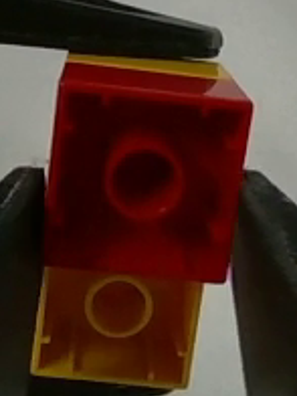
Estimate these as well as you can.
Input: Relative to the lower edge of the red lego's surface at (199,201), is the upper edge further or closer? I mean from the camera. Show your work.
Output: Normal (right, down, forward): [0.00, 0.34, -0.94]
Result: Closer.
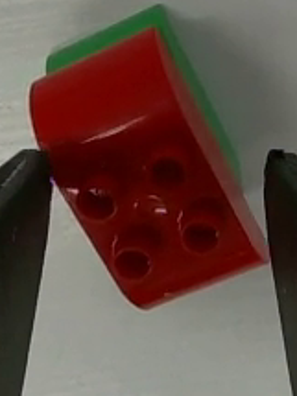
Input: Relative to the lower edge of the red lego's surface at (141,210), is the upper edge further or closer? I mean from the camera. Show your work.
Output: Normal (right, down, forward): [-0.03, 0.52, -0.85]
Result: Closer.
